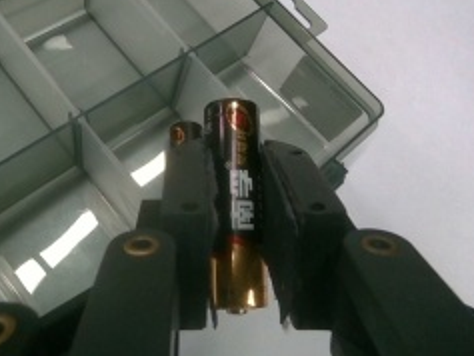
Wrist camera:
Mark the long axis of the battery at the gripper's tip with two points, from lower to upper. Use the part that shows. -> (239, 313) and (232, 98)
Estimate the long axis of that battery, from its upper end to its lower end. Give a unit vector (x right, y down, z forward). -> [0.03, 0.96, -0.29]
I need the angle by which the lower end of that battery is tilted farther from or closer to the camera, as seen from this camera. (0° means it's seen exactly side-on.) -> Closer by 15°.
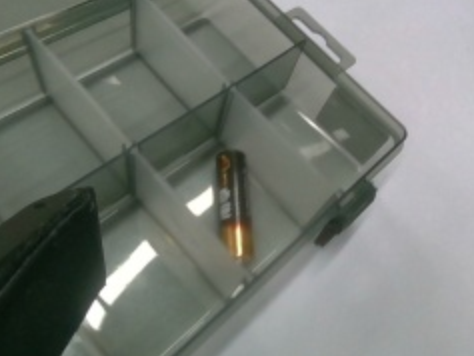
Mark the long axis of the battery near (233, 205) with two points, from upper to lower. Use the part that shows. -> (228, 150) and (239, 262)
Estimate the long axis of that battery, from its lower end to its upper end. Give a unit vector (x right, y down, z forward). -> [-0.10, -0.94, 0.32]
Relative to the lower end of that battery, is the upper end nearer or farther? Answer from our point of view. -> Farther.
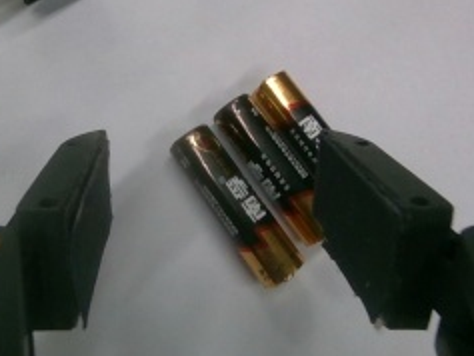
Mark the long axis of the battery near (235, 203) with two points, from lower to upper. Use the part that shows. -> (287, 280) and (187, 133)
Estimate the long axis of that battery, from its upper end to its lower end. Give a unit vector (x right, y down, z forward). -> [0.56, 0.83, -0.02]
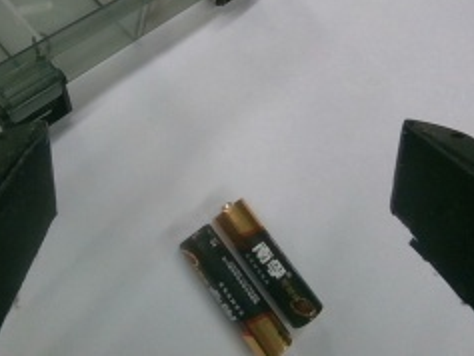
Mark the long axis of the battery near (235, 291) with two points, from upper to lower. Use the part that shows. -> (192, 235) and (283, 352)
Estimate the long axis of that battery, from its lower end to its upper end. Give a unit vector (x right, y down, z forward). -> [-0.64, -0.77, 0.07]
